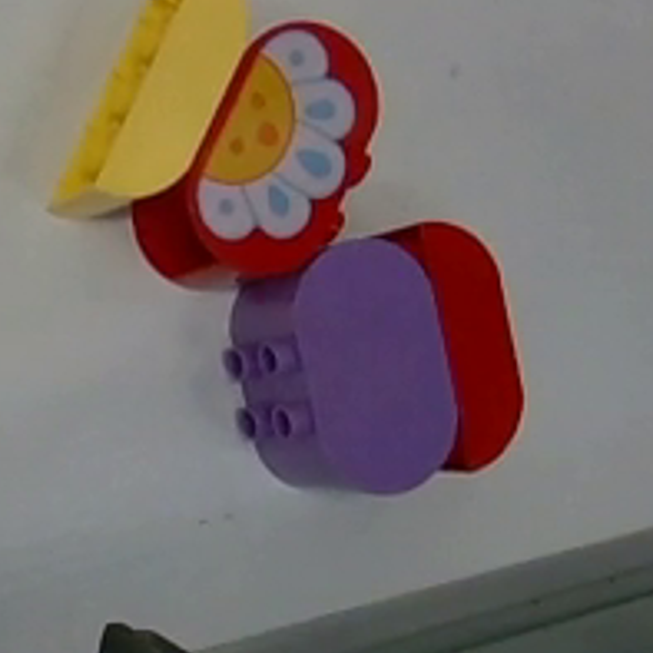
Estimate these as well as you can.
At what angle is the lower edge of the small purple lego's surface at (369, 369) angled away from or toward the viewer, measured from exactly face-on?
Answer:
Toward the viewer by 4°.
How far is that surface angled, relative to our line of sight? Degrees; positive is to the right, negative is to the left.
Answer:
33
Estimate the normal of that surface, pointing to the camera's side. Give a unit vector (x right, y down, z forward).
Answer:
x=0.52, y=-0.09, z=-0.85
